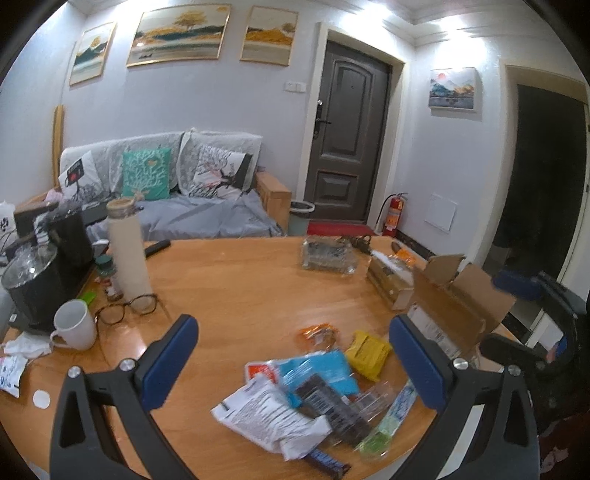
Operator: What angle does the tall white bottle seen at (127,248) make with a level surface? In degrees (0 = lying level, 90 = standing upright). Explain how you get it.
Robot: Ends: upper (121,197); lower (137,298)
Axis, lower to upper (right, down, forward): x=0.17, y=-0.91, z=-0.39
Up: x=0.13, y=-0.91, z=-0.39
Result: 88°
